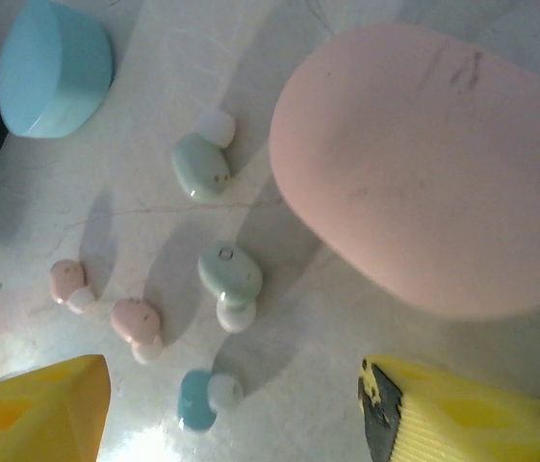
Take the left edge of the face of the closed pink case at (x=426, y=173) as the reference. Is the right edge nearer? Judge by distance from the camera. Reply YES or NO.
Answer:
YES
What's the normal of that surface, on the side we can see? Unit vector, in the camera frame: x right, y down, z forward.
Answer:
x=-0.52, y=0.16, z=-0.84
